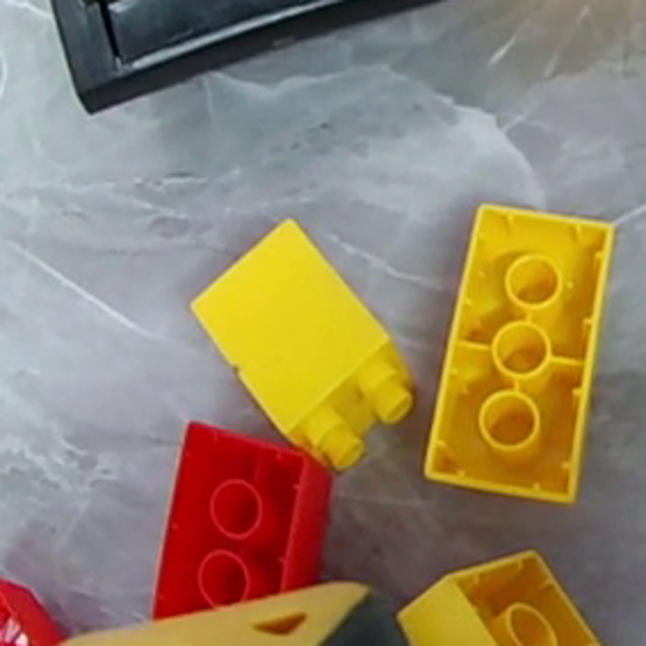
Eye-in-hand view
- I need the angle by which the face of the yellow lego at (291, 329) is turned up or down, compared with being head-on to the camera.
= 22° up
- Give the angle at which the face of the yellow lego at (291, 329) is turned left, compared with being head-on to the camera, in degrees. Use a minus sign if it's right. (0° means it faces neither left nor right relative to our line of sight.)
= 18
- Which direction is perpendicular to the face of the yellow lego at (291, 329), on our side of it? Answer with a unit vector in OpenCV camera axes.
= x=-0.26, y=-0.36, z=-0.90
